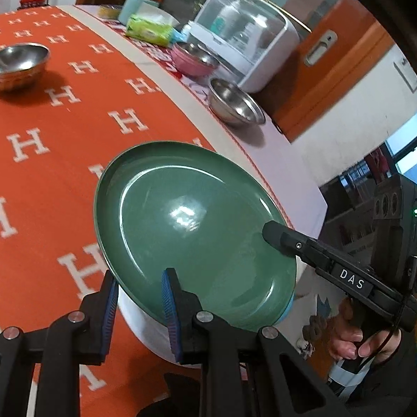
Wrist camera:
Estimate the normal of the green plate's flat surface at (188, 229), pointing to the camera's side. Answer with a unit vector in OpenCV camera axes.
x=0.56, y=-0.40, z=-0.73
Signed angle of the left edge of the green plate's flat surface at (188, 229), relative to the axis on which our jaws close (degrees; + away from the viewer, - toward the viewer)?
-16
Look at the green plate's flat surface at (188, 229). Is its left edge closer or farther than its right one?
closer
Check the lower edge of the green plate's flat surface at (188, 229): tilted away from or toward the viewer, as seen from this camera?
toward
